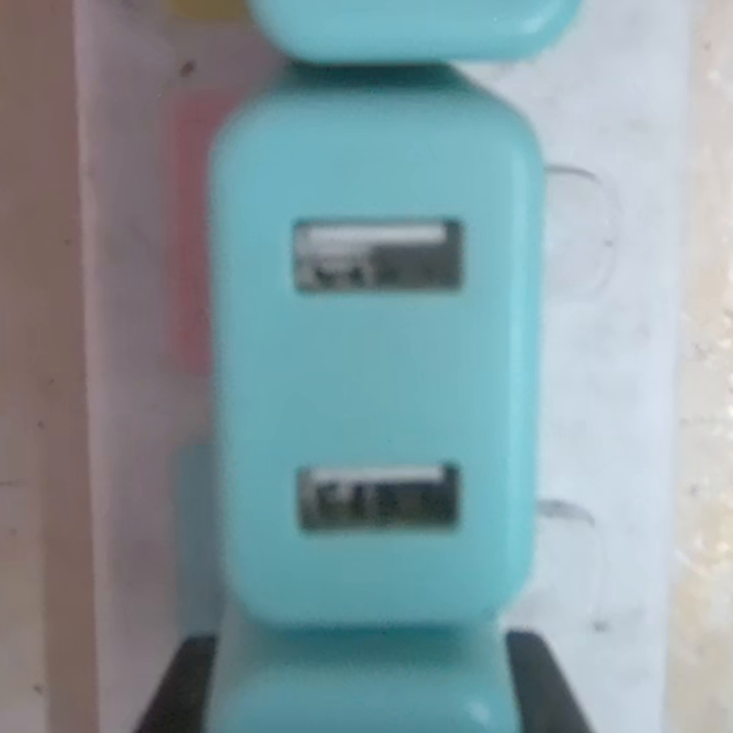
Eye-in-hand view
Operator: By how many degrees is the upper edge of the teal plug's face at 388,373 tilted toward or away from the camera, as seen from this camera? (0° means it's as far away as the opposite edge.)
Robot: 21° toward
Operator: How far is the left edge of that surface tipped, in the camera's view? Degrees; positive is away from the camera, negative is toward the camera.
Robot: -3
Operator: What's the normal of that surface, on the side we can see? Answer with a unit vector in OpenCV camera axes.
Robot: (0.03, 0.35, -0.94)
